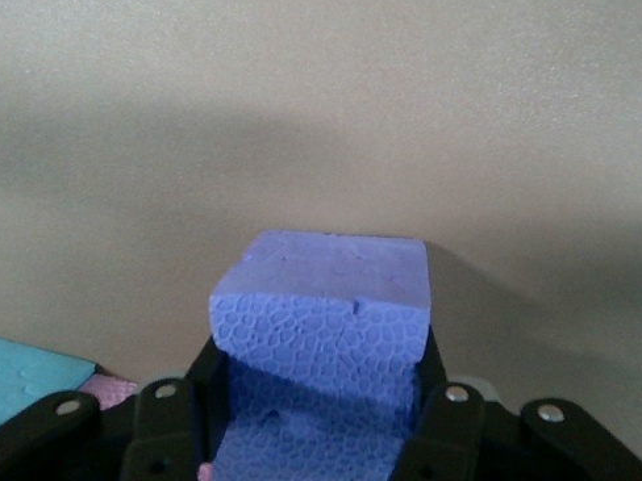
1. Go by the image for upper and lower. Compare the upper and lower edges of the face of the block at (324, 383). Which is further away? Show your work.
Normal (right, down, forward): (-0.16, 0.27, -0.95)
Result: Lower
